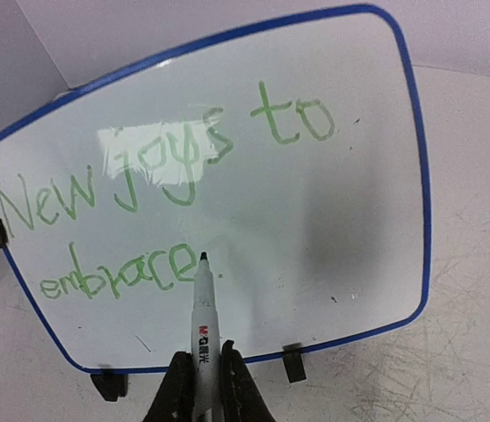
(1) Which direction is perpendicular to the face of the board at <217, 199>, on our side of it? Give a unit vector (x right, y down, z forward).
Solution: [0.01, 0.30, -0.95]
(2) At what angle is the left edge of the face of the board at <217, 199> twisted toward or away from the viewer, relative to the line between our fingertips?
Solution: away from the viewer by 7°
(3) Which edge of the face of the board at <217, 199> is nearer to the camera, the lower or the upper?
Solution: the upper edge
